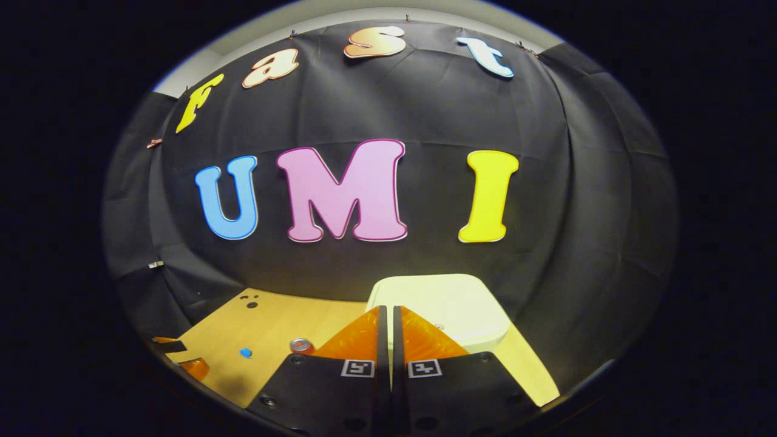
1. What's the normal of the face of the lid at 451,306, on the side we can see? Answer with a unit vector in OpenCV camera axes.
[-0.05, -0.99, -0.15]
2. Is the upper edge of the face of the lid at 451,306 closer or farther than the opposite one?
farther
